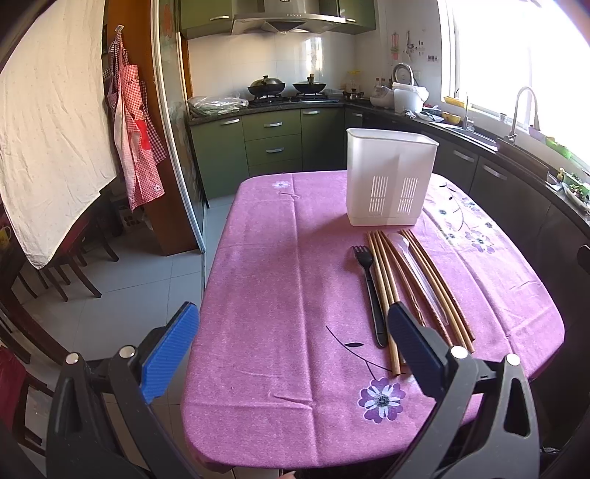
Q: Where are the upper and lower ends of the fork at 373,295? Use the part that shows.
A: 361,244 and 383,347
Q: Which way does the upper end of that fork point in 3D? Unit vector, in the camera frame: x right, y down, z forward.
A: (0.03, -0.65, 0.76)
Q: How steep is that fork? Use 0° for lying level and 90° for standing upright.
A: 2°
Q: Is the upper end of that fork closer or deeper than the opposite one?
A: Deeper
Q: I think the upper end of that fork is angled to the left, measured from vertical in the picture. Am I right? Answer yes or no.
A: Yes
